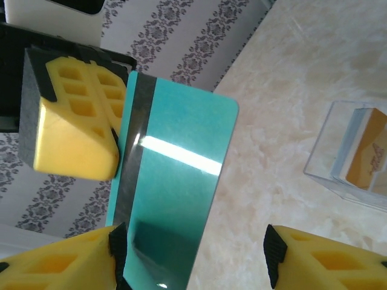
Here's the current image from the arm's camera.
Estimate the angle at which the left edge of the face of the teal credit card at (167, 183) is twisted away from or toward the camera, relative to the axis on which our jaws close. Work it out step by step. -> Normal (right, down, forward): [-0.47, 0.08, -0.88]
Line between the fingertips: [1.00, 0.00, 0.00]
Result: 28 degrees away
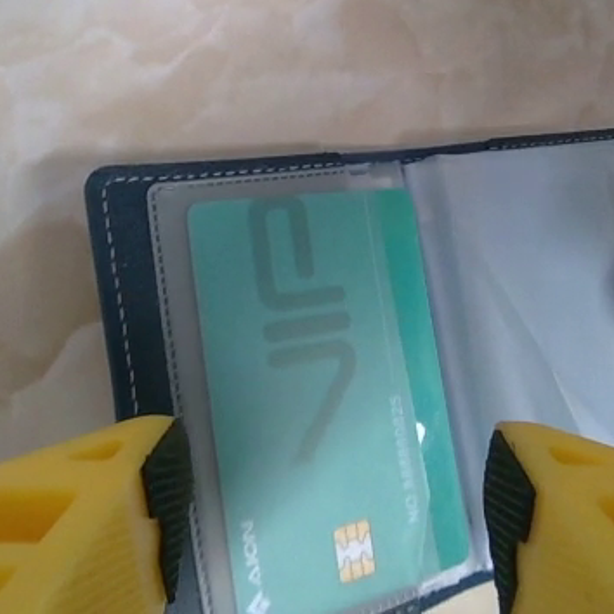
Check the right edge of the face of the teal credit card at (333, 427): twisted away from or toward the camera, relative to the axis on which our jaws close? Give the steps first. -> Normal (right, down, forward): [0.31, -0.04, -0.95]
Line between the fingertips: [1.00, 0.01, -0.04]
Result: away
